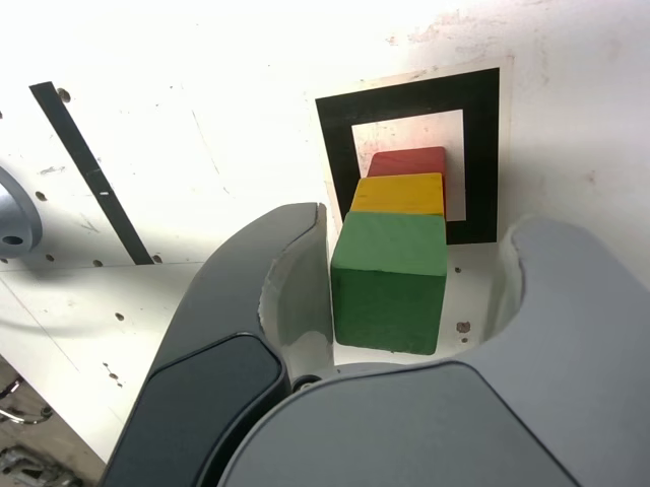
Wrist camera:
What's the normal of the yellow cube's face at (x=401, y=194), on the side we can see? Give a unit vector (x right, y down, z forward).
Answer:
x=-0.12, y=-0.85, z=-0.51
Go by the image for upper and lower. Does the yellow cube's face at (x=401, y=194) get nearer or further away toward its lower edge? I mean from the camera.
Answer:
nearer
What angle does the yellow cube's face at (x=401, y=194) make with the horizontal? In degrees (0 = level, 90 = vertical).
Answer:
87°
